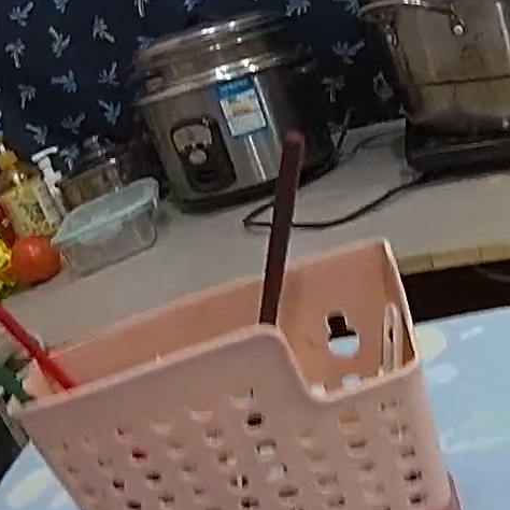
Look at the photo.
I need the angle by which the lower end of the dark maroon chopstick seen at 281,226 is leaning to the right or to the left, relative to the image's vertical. 9° to the left
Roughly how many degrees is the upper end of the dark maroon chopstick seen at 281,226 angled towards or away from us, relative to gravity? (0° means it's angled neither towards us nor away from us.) 9° towards us
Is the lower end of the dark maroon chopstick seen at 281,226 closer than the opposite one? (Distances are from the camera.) no
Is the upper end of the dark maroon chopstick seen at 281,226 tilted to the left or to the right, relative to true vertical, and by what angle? 26° to the right
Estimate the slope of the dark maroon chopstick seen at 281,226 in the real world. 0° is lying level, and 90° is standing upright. 63°
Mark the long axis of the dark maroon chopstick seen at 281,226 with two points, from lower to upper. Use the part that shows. 266,323 and 296,130
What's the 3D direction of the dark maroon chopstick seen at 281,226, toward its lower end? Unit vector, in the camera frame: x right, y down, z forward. (-0.11, 0.90, 0.41)
